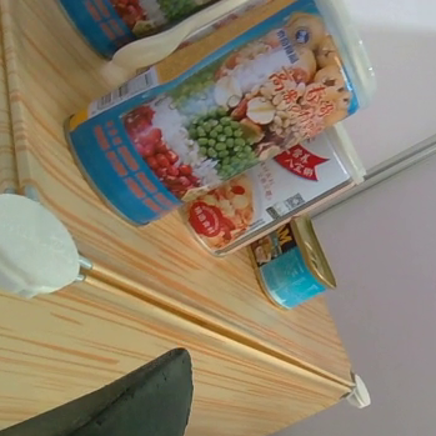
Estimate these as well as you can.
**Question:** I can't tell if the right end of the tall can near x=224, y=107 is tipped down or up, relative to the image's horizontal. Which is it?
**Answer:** up

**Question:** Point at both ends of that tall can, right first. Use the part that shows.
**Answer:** x=360, y=41 and x=86, y=177

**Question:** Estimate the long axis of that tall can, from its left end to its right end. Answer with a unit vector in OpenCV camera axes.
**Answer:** (0.87, -0.44, -0.22)

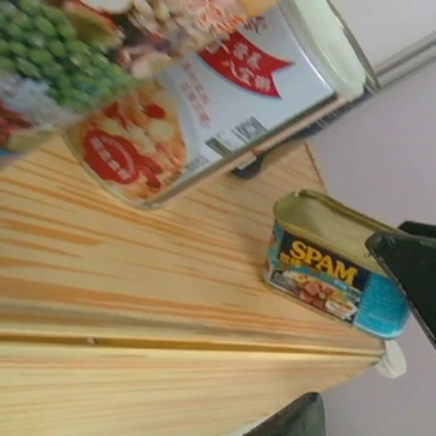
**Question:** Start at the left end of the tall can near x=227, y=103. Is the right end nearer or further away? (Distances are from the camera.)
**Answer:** nearer

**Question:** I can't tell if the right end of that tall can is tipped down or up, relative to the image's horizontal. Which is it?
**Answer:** up

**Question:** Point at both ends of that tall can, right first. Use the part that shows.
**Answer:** x=354, y=34 and x=94, y=178

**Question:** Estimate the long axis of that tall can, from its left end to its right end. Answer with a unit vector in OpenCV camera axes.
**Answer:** (0.78, -0.44, -0.43)

